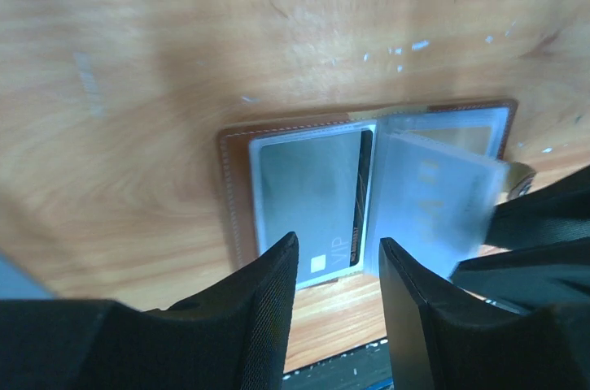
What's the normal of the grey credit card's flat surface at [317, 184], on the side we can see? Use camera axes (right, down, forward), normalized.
x=0.23, y=0.45, z=-0.86

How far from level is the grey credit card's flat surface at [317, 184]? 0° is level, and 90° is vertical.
4 deg

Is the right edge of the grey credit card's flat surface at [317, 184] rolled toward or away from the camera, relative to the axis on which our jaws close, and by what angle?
away from the camera by 21 deg

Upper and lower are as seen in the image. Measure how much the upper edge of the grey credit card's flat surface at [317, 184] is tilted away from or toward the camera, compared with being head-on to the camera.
toward the camera by 26 deg

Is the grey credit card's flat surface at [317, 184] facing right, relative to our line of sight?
yes

